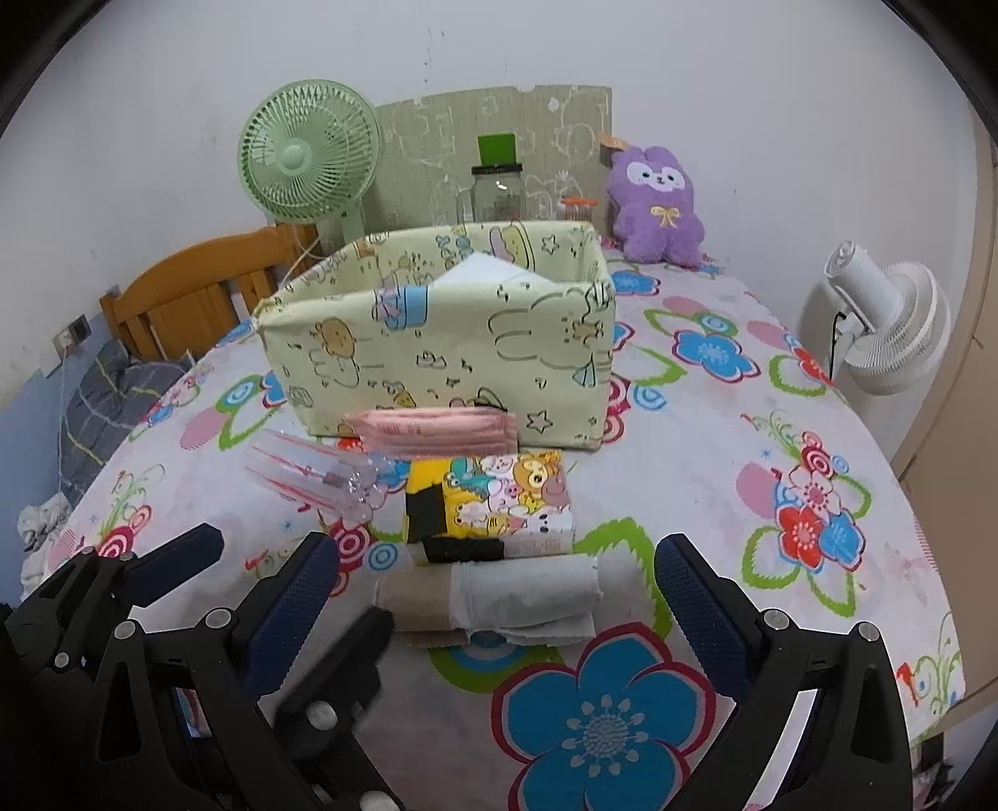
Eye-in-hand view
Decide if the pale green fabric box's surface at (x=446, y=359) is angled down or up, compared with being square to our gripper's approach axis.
Down.
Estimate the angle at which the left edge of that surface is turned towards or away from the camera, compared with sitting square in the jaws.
Away by 7°.
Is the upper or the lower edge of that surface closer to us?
Upper.
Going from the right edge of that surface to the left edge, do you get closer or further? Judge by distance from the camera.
Further.
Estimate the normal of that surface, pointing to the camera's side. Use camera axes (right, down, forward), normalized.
(-0.12, 0.63, -0.77)
